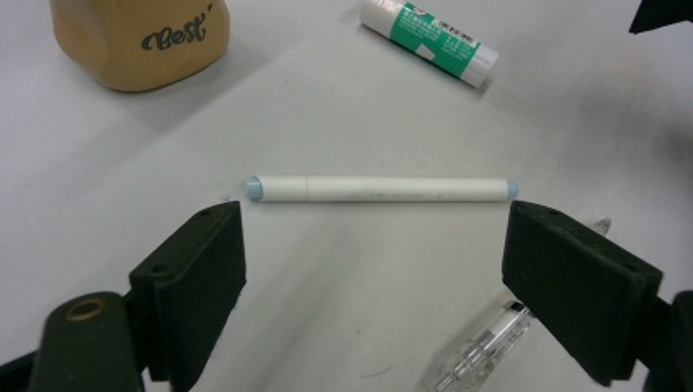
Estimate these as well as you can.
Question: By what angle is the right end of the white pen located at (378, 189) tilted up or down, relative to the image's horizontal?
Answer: 0 degrees

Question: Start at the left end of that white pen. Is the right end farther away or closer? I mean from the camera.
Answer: farther away

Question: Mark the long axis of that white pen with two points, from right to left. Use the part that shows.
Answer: (517, 190) and (247, 189)

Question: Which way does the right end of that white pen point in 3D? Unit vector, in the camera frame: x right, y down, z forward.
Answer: [0.97, 0.00, 0.23]

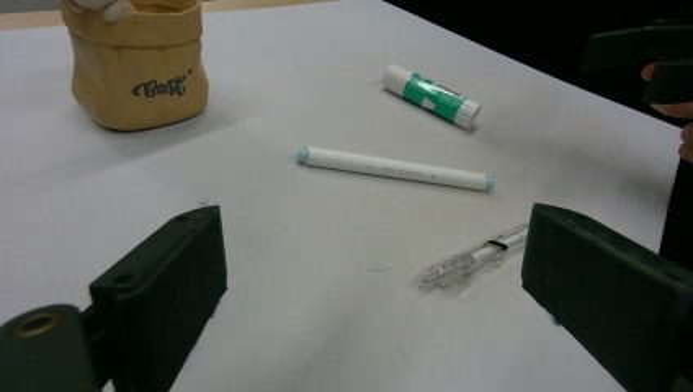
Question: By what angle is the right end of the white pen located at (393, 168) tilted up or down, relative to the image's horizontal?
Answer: 8 degrees down

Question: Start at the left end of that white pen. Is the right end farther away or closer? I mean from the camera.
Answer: farther away

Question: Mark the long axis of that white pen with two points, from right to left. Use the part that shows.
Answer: (494, 183) and (298, 154)

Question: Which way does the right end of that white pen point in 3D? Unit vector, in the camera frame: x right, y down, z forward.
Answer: [0.98, 0.13, 0.15]

